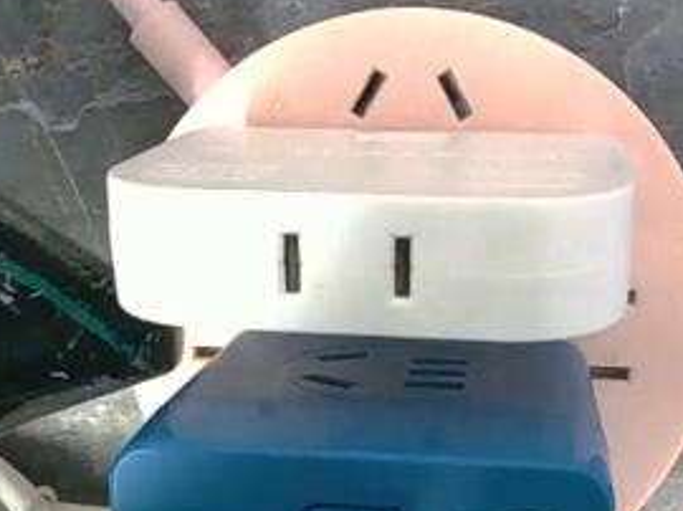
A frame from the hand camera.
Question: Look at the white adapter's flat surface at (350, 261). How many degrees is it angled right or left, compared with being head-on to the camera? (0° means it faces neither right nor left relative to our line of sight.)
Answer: Left by 10 degrees

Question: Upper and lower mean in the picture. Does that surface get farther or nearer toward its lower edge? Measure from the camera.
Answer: Farther

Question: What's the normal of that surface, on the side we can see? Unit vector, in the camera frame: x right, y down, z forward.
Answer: x=-0.18, y=0.17, z=-0.97

